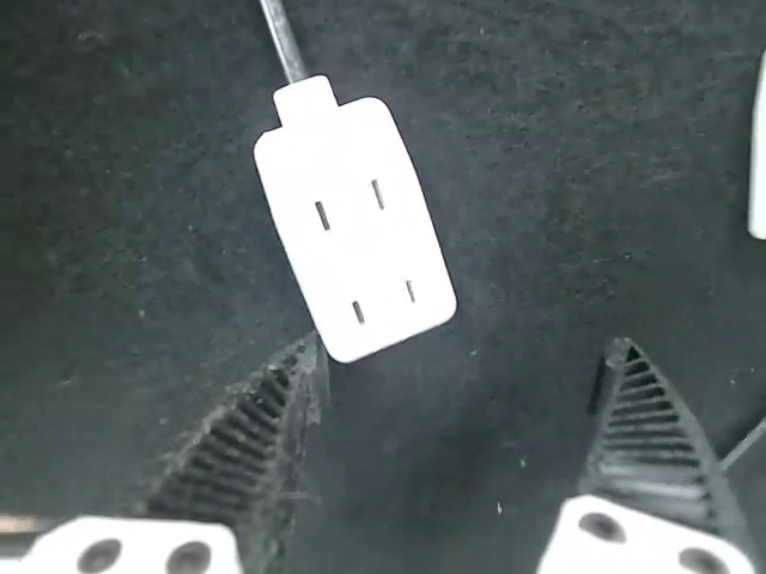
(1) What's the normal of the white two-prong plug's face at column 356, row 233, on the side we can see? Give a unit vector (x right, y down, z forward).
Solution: x=0.20, y=0.16, z=-0.97
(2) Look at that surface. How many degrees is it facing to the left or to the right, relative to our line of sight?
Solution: 9 degrees right
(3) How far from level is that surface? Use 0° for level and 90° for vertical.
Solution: 8 degrees
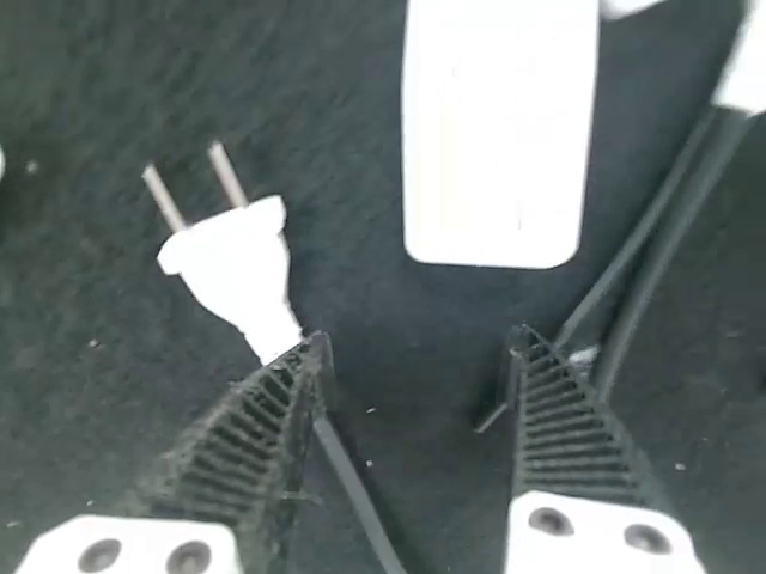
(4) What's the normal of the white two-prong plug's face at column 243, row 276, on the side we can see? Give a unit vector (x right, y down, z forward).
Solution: x=0.15, y=0.37, z=-0.92
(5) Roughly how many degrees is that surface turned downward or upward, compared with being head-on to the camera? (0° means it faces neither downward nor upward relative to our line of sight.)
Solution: 20 degrees down
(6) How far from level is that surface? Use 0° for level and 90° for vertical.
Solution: 3 degrees
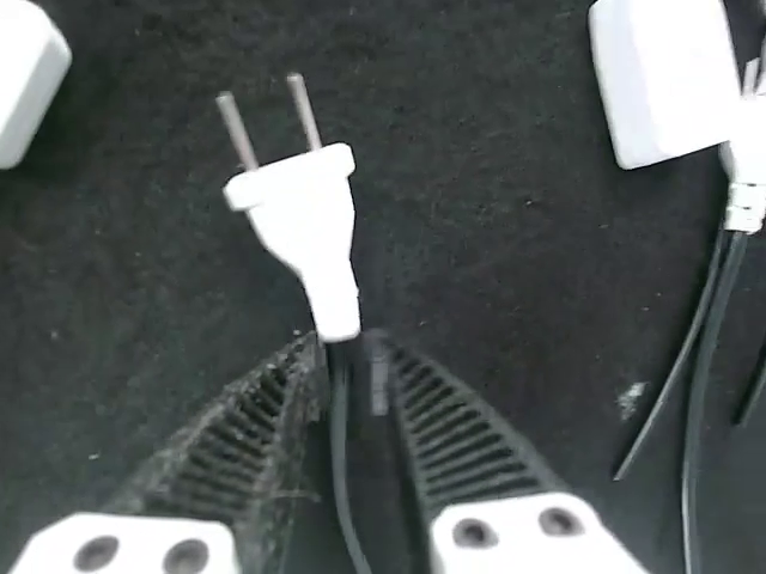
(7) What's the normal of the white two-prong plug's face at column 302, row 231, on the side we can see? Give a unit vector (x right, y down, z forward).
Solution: x=-0.01, y=0.07, z=-1.00
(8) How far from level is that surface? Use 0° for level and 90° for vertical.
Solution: 21 degrees
